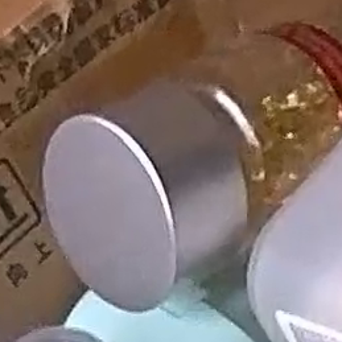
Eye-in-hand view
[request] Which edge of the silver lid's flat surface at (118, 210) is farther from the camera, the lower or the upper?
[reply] Lower.
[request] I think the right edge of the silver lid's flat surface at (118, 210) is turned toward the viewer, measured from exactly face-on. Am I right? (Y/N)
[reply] Y
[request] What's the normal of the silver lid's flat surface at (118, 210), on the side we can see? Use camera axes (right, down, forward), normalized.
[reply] [-0.66, 0.31, -0.68]
